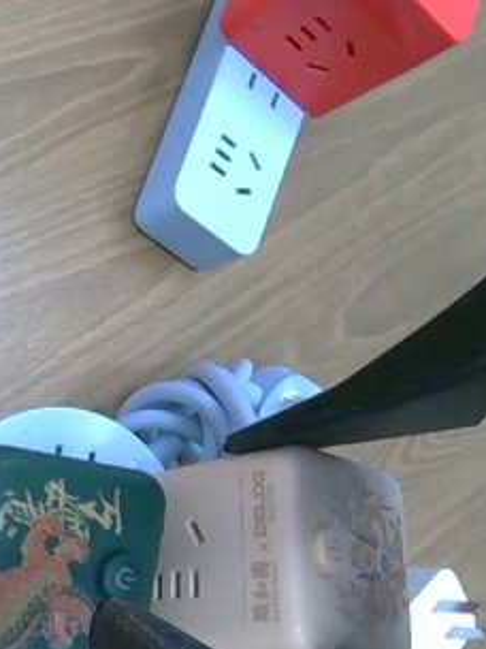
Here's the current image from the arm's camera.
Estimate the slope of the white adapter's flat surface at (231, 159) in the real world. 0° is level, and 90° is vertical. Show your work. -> Normal (right, down, forward): x=0.70, y=-0.18, z=-0.69
Up: x=0.71, y=-0.19, z=-0.68
Result: 1°
